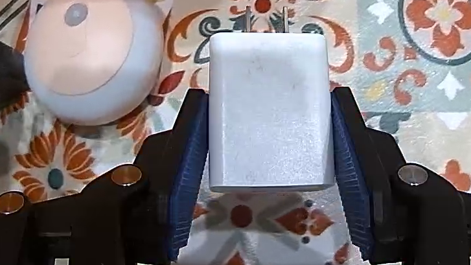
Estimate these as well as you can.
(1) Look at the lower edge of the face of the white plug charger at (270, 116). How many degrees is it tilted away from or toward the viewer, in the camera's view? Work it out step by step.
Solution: Normal (right, down, forward): x=-0.06, y=0.01, z=-1.00
Result: toward the viewer by 2°
